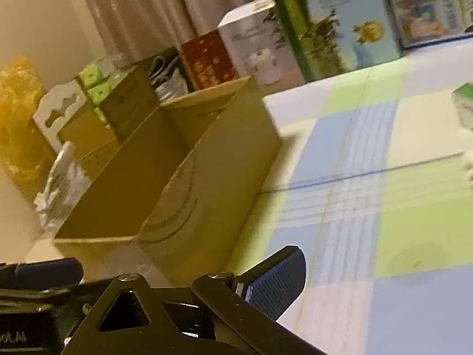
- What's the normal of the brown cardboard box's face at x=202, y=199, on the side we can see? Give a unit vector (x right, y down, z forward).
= x=0.81, y=-0.11, z=-0.58
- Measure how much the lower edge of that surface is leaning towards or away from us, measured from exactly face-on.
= 7° towards us
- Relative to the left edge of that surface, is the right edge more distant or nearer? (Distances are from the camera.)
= more distant
